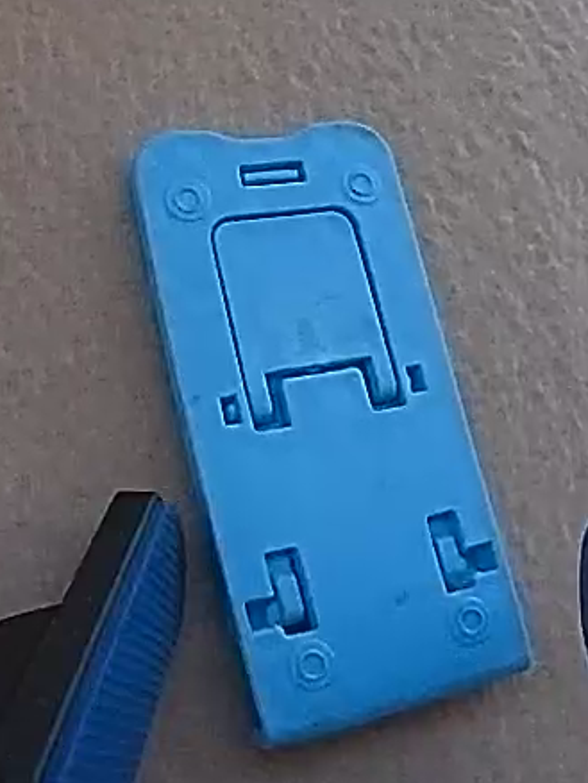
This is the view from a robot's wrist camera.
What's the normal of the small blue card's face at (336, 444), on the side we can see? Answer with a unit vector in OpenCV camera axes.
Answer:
x=0.30, y=-0.23, z=-0.93
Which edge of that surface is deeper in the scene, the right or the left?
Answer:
The right edge
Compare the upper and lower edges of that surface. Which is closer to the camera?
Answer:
The lower edge
